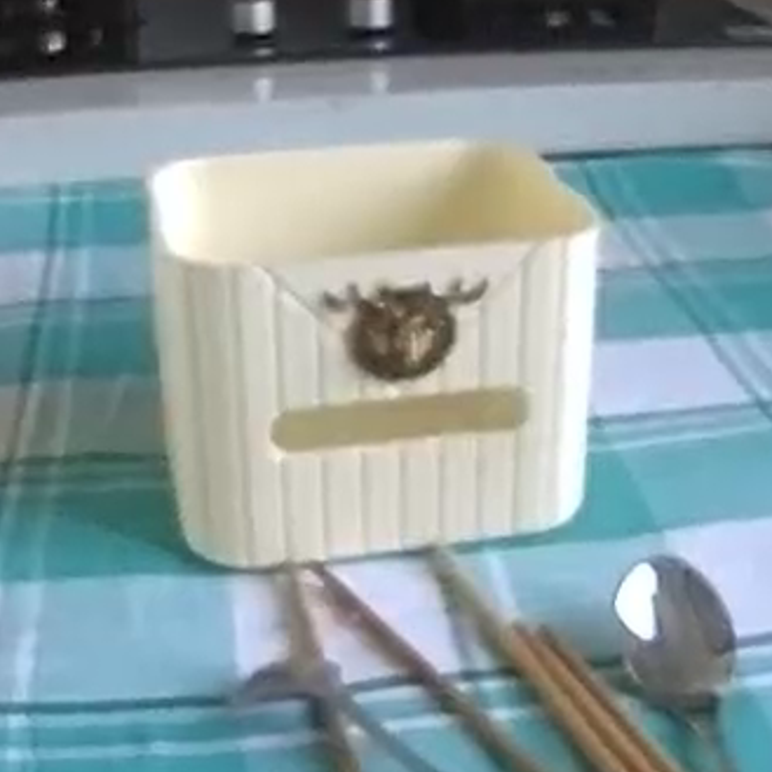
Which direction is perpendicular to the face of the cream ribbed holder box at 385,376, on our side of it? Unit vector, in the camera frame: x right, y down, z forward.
x=0.21, y=0.44, z=-0.87

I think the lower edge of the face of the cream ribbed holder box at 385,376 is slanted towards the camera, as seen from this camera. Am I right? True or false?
false

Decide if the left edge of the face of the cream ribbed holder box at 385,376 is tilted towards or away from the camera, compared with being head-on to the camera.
towards

